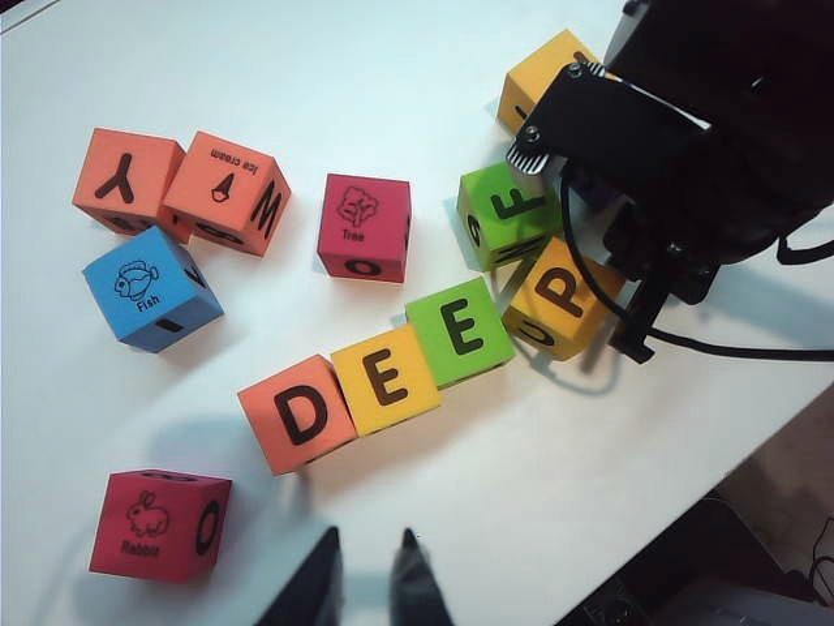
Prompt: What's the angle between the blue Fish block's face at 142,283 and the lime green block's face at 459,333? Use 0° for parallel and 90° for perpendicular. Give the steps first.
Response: Normal (right, down, forward): (-0.01, -0.19, -0.98)
Other normal: (0.01, -0.19, -0.98)
Result: 1 degree

